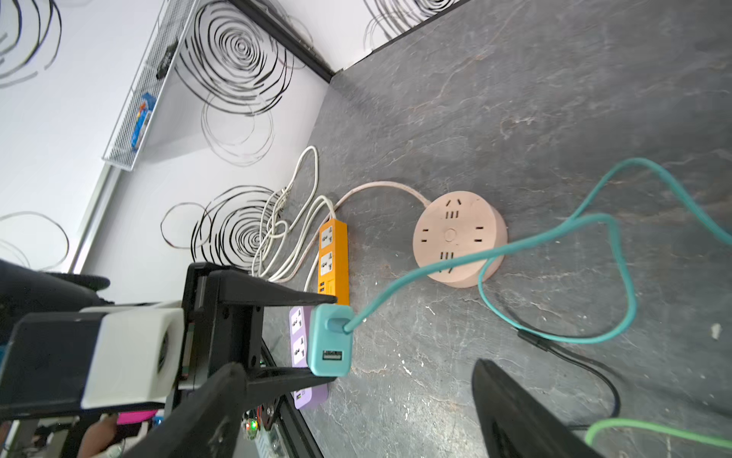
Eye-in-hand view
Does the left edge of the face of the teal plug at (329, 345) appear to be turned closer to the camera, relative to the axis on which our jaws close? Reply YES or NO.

YES

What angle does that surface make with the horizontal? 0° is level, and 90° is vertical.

61°.

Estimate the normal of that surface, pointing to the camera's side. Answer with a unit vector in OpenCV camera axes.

x=0.26, y=-0.27, z=-0.93

